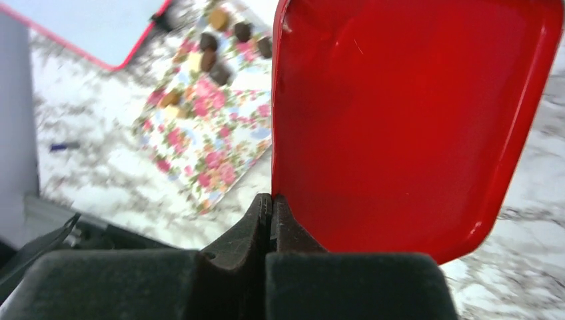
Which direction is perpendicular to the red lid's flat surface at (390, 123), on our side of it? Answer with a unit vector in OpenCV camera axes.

(0.32, 0.29, -0.90)

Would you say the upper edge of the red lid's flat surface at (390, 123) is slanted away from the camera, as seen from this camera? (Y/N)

N

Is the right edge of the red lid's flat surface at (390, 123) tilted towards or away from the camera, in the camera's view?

Away

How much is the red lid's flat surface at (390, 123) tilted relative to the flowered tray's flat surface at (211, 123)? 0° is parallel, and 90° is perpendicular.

41°

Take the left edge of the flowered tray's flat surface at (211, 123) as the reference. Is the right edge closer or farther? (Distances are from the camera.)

Closer

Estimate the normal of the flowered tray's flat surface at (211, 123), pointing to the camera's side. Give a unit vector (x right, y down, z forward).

(-0.37, 0.17, -0.91)

